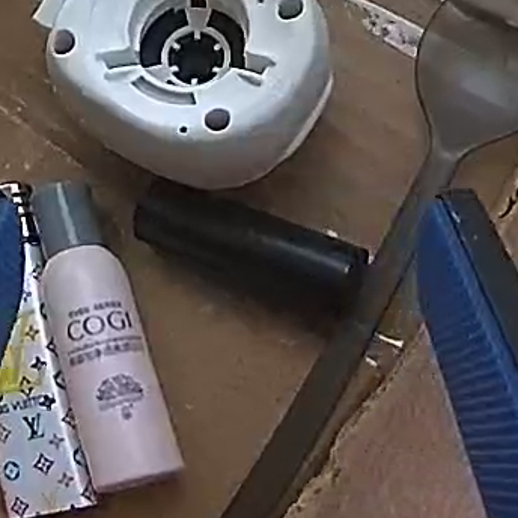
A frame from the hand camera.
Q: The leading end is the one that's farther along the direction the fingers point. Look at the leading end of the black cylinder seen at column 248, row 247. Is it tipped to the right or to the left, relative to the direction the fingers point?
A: left
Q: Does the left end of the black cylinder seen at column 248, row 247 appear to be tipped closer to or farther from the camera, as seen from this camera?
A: farther
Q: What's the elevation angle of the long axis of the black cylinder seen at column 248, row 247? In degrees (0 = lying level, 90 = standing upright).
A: 6°
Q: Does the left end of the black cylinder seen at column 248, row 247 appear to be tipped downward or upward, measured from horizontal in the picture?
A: up
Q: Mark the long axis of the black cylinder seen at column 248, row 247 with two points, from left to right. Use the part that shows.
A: column 135, row 205 and column 362, row 286
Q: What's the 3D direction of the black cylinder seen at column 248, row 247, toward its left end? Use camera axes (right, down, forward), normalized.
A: (-0.88, -0.32, 0.35)
